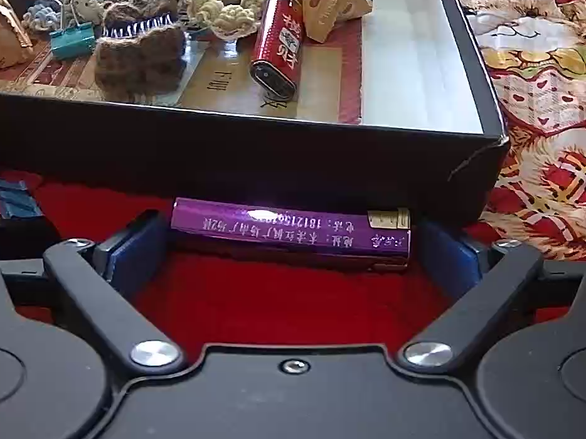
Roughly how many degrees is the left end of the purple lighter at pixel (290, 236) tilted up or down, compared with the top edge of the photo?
up by 6 degrees
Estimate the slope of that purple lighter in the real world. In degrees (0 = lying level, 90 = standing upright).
3 degrees
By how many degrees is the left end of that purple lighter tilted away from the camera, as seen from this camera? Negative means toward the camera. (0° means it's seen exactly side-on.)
8
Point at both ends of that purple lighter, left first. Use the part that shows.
(170, 220) and (409, 246)
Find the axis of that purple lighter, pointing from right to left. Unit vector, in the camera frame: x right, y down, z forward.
x=-0.99, y=-0.10, z=0.12
